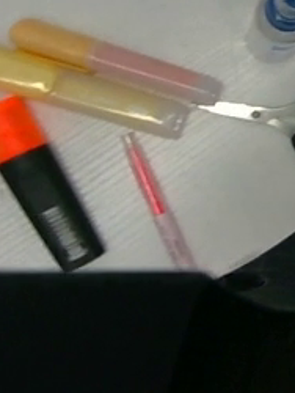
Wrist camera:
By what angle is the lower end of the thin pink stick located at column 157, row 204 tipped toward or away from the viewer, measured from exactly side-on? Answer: 3° away
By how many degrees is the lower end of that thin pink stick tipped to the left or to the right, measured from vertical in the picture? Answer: 24° right
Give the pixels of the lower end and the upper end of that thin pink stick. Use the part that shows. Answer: column 187, row 272 and column 126, row 135
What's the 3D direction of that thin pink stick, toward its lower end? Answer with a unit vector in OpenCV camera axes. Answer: (0.40, 0.92, 0.03)
